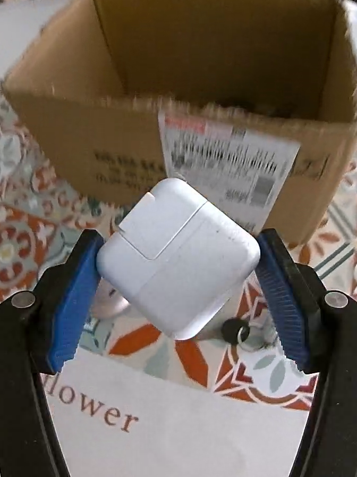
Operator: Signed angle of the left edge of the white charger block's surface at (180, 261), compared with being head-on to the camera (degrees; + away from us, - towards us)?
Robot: 6
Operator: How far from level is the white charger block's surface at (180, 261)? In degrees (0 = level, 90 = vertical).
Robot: 19°
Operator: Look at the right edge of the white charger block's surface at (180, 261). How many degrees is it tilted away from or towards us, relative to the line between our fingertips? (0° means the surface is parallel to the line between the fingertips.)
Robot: 7° towards
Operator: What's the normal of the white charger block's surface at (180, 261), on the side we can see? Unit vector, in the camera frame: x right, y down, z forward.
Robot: x=-0.11, y=-0.06, z=-0.99
